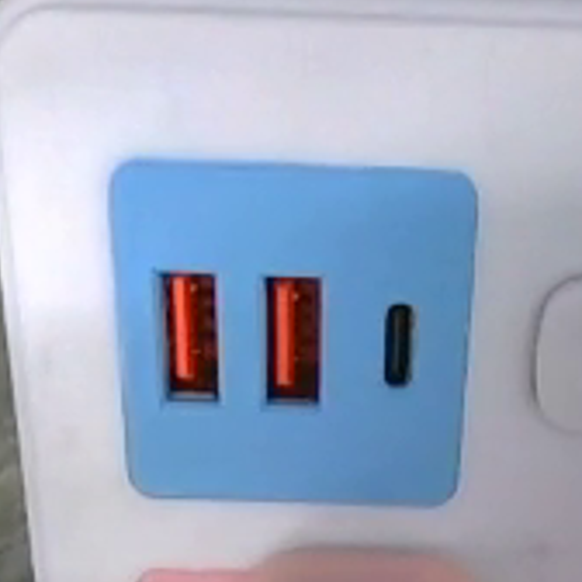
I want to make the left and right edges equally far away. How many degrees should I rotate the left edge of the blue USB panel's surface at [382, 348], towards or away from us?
turn it 1° towards us
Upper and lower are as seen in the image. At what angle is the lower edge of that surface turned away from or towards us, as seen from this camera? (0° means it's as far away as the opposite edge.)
18° away from us
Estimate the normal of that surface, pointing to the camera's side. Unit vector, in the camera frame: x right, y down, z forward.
[-0.08, 0.27, -0.96]
